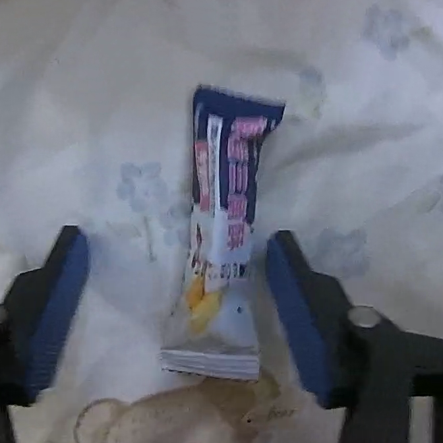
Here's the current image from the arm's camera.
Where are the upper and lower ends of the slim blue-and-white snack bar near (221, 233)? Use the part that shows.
(232, 86) and (205, 378)
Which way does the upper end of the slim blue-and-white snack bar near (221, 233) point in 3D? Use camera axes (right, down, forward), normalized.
[0.08, -1.00, -0.05]
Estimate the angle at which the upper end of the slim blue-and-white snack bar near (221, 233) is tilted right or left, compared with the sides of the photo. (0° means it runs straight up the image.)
5 deg right
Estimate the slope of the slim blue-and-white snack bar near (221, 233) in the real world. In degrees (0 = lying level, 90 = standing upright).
2 deg
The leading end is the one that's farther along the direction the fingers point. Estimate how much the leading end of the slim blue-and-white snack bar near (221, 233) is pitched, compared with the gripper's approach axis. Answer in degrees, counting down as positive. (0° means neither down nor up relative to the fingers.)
-66
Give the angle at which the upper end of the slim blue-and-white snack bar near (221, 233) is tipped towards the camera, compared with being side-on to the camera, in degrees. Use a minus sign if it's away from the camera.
5
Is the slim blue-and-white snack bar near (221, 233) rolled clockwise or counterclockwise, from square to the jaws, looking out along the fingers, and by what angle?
5 deg clockwise
